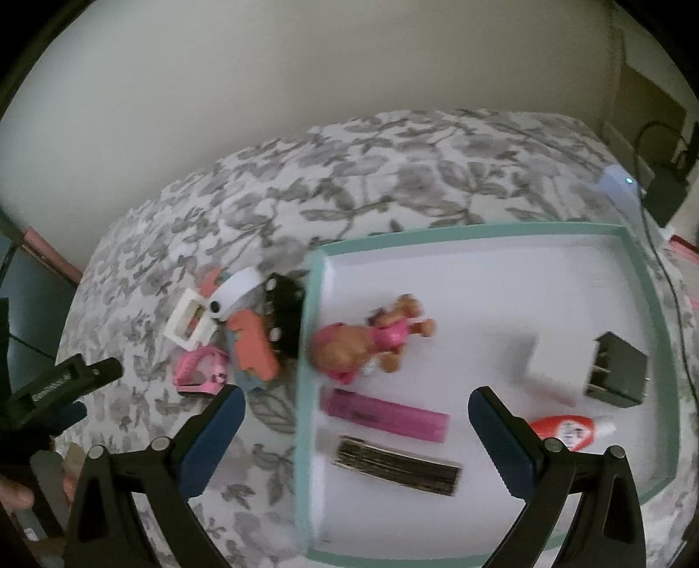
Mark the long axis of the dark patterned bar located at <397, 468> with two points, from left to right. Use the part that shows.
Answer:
<336, 447> and <458, 483>
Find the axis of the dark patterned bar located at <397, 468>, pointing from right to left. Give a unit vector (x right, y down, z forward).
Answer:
x=-0.91, y=-0.17, z=0.38
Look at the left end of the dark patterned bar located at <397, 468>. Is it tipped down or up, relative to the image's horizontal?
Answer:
Up.
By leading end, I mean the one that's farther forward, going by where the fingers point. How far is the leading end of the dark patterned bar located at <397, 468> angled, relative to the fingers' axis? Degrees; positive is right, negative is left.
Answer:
-67
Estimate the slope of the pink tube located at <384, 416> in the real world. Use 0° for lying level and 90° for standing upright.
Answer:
2°.
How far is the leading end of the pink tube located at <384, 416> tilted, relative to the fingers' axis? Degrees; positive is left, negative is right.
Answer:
66
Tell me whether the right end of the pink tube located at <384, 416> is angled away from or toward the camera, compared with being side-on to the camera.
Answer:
Toward.
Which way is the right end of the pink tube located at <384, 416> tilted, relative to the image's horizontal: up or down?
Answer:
Down.
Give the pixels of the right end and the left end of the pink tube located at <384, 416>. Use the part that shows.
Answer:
<447, 430> and <322, 398>
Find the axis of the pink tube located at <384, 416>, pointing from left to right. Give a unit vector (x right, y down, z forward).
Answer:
x=0.91, y=0.11, z=-0.41
